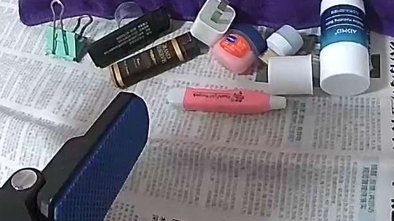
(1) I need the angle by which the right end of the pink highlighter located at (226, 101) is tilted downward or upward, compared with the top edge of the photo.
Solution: down by 2 degrees
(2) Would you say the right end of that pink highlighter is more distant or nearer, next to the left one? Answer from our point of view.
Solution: nearer
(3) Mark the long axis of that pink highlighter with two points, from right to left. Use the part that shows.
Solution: (286, 102) and (167, 98)
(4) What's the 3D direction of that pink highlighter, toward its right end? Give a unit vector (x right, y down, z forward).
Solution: x=0.95, y=0.04, z=-0.30
